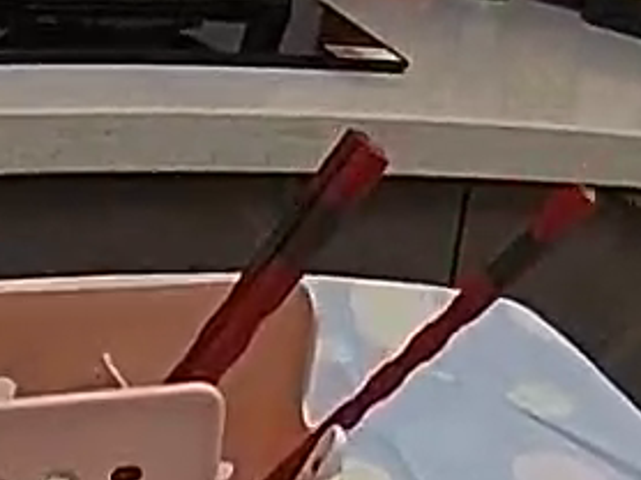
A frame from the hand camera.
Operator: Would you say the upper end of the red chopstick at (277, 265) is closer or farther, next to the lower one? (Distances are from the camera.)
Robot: closer
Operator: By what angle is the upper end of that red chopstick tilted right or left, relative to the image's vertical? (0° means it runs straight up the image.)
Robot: 37° right
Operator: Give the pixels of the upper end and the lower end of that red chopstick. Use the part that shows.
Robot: (371, 139) and (183, 392)
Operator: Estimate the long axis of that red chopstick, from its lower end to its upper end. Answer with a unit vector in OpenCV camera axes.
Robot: (0.58, -0.78, -0.23)
